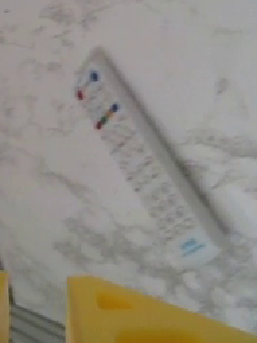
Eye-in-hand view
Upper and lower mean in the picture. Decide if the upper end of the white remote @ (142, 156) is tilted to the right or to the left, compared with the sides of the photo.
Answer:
Left.
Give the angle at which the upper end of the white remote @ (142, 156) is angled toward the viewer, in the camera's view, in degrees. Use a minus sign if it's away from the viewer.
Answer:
-7
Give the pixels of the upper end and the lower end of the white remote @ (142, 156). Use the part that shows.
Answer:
(83, 58) and (206, 261)
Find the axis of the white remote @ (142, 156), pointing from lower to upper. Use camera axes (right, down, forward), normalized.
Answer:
(-0.50, -0.86, 0.11)
